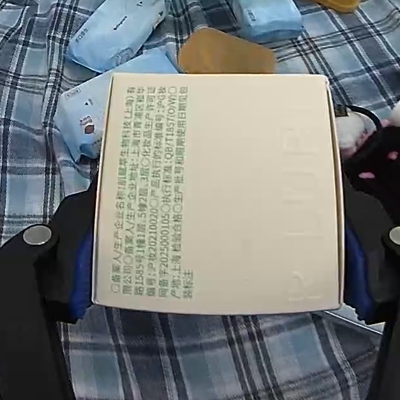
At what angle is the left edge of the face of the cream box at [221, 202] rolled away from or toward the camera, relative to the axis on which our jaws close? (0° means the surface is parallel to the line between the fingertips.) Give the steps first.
Normal (right, down, forward): [-0.07, -0.12, -0.99]
Line between the fingertips: [1.00, 0.01, -0.04]
Result: 2 degrees away
